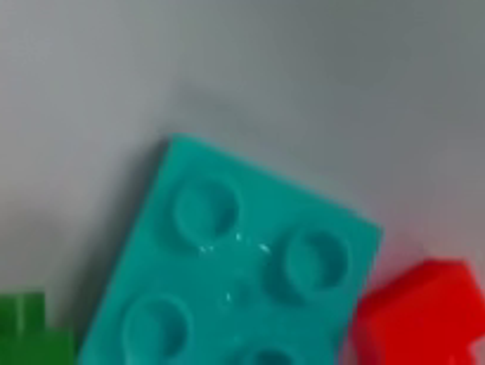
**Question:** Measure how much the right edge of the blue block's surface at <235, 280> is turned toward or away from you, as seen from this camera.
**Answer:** Away from me by 7 degrees.

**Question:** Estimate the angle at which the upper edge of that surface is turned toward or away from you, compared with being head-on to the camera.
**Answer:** Away from me by 1 degree.

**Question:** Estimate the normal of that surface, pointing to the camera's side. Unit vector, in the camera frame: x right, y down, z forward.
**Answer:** x=0.13, y=-0.07, z=-0.99

